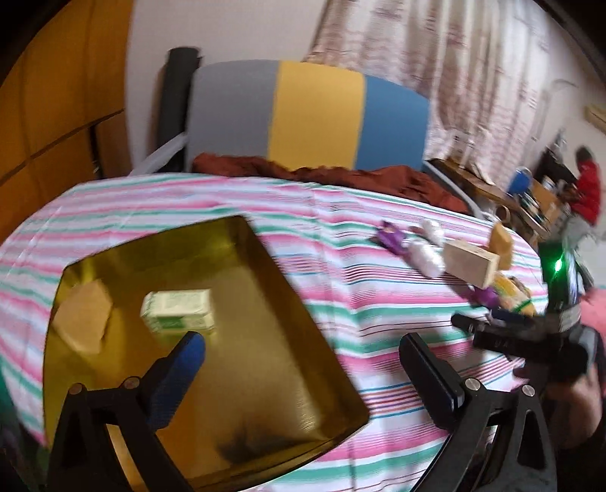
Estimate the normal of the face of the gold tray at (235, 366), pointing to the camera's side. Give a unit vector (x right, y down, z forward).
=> x=0.12, y=-0.76, z=-0.64
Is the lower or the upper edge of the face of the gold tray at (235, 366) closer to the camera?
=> Lower
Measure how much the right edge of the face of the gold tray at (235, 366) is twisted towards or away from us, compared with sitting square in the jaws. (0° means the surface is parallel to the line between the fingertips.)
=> Away by 6°
